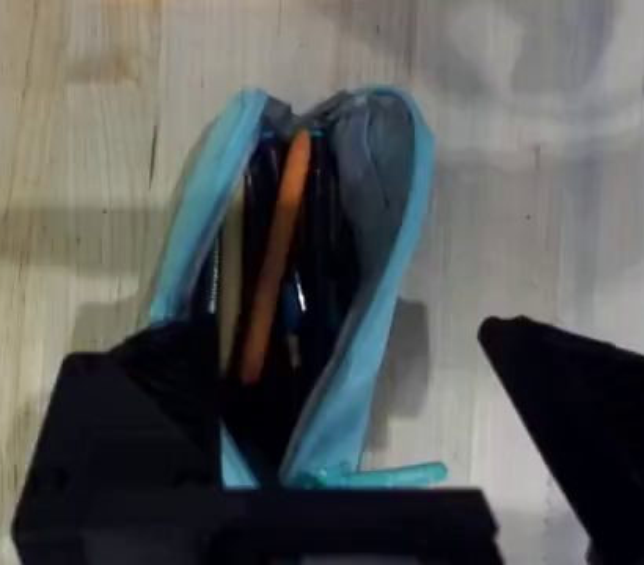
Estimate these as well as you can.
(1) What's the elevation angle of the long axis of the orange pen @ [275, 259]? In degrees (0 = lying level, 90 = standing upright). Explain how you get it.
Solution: Ends: upper [306, 131]; lower [246, 383]
Axis, lower to upper (right, down, forward): [0.23, -0.97, 0.05]
Up: [0.29, -0.02, -0.96]
Result: 2 degrees.
